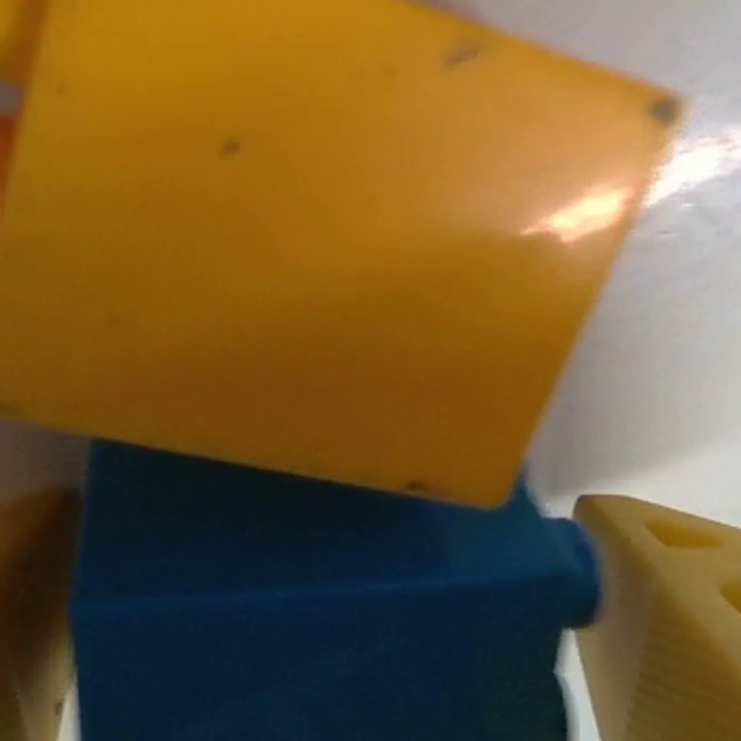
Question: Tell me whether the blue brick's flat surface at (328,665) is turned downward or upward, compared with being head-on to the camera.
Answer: down

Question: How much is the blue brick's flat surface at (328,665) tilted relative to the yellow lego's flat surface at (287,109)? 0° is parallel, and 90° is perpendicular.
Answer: 1°

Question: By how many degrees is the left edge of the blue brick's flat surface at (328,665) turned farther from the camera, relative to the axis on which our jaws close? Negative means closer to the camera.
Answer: -9

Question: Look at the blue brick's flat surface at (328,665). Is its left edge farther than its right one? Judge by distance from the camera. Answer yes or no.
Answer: no

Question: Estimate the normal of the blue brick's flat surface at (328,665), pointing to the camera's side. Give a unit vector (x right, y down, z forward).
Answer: (0.22, 0.41, -0.88)

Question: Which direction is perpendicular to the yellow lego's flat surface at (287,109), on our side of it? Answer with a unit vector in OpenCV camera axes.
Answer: (0.21, 0.43, -0.88)

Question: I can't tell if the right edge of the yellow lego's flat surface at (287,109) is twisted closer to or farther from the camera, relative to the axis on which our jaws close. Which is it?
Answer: farther

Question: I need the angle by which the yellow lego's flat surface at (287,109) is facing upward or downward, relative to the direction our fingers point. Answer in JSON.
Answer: {"direction": "up", "degrees": 9}

